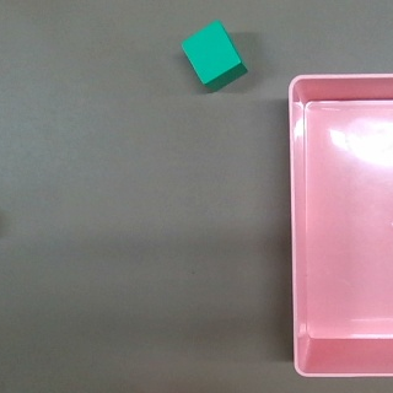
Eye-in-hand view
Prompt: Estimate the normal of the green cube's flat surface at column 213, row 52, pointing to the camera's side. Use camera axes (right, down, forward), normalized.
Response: [-0.27, 0.09, -0.96]

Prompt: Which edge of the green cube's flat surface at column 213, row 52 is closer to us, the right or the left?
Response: the right edge

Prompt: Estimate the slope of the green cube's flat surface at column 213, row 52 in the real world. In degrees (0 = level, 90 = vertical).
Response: 2 degrees

